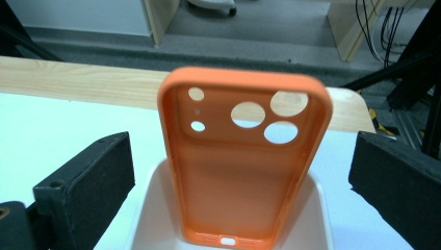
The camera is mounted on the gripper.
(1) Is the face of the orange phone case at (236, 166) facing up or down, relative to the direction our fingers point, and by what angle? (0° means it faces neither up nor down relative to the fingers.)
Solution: 22 degrees down.
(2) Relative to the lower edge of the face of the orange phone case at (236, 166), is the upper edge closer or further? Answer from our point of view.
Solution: Closer.
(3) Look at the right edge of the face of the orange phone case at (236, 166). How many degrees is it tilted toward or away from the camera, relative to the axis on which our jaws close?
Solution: 7 degrees toward.
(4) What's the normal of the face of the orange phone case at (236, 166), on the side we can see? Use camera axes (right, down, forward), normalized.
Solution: (-0.12, 0.63, -0.77)
